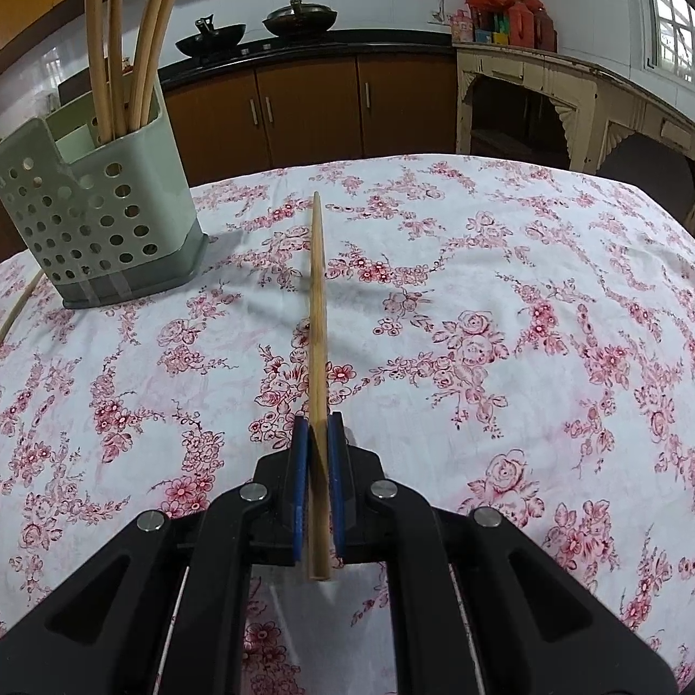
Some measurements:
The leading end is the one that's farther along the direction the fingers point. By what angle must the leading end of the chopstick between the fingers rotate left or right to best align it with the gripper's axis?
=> turn it right by 1 deg
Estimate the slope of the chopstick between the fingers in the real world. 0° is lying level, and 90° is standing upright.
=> 0 deg
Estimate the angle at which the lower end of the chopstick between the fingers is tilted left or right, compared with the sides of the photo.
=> right by 1 deg
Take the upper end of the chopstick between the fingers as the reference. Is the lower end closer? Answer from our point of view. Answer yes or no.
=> yes
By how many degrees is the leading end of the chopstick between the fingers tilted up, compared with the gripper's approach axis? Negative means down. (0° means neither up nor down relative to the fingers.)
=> 35
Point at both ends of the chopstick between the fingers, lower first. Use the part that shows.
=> column 320, row 579 and column 316, row 191
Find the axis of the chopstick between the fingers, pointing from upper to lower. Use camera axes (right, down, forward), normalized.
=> (0.06, 0.78, -0.62)
